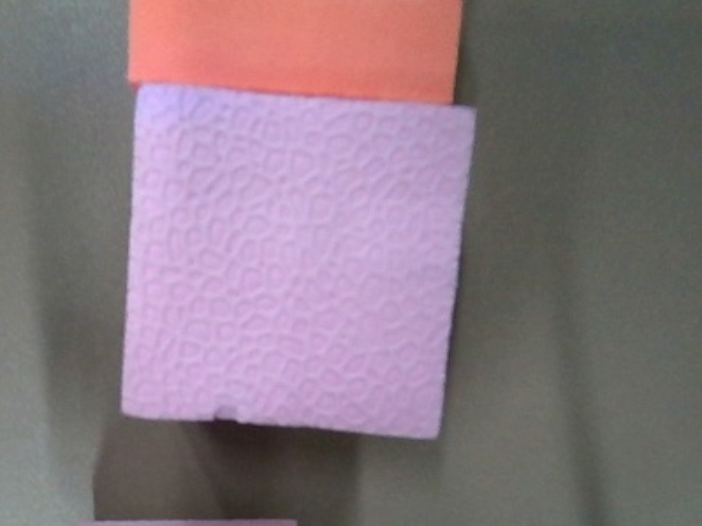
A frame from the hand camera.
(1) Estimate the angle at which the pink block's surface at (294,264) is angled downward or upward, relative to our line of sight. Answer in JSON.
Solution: {"direction": "up", "degrees": 3}
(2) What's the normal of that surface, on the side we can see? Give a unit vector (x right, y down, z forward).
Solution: [0.17, -0.05, -0.98]
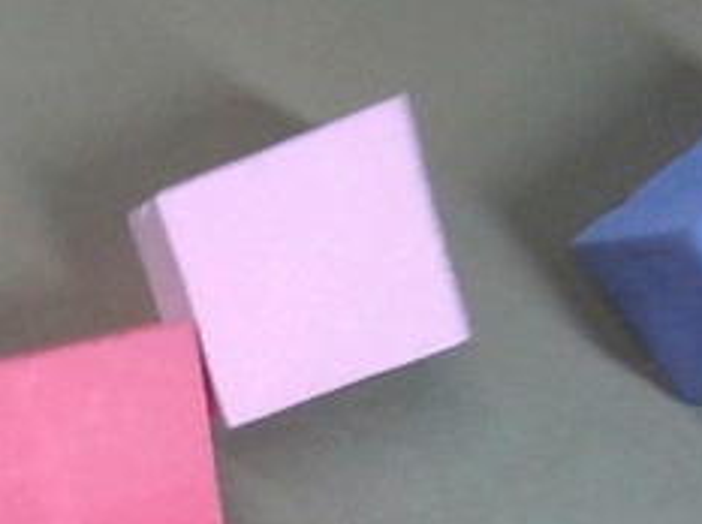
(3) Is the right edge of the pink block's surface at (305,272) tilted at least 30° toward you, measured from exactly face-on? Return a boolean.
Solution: false
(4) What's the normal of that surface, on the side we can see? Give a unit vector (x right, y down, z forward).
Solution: [0.26, -0.04, -0.96]
